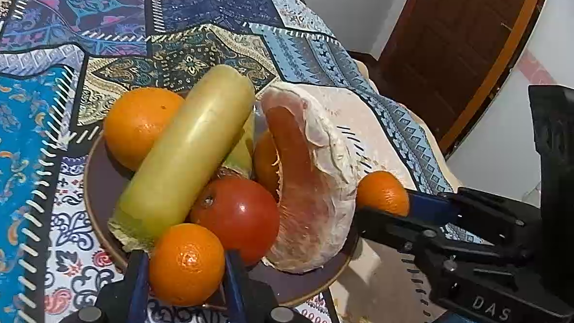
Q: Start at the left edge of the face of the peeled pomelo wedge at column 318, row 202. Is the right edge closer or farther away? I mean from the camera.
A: closer
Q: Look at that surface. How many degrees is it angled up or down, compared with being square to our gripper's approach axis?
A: 0 deg
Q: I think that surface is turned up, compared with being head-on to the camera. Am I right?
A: no
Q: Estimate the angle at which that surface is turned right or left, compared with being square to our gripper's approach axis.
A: left by 43 deg
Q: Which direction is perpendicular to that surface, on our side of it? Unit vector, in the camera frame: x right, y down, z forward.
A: (-0.41, 0.13, -0.90)
